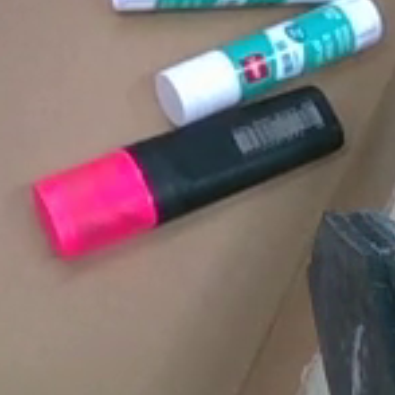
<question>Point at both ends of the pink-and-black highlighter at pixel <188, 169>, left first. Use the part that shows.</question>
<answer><43, 226> and <335, 111></answer>
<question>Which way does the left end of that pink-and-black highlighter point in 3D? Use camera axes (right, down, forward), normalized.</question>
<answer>[-0.85, 0.35, -0.39]</answer>
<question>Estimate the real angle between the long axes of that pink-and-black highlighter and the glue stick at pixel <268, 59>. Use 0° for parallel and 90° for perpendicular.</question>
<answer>3 degrees</answer>
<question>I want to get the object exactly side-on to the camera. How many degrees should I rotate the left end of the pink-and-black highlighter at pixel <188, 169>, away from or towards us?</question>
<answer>turn it 23 degrees away from us</answer>
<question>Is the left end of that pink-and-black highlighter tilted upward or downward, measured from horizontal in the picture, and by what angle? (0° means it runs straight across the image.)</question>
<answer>21 degrees down</answer>
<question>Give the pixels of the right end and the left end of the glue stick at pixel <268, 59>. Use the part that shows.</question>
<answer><378, 13> and <160, 104></answer>
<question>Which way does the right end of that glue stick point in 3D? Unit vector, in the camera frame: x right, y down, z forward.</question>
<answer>[0.85, -0.39, 0.35]</answer>
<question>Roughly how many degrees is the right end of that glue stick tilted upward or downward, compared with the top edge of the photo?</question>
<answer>23 degrees up</answer>
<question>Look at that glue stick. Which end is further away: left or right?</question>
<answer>right</answer>
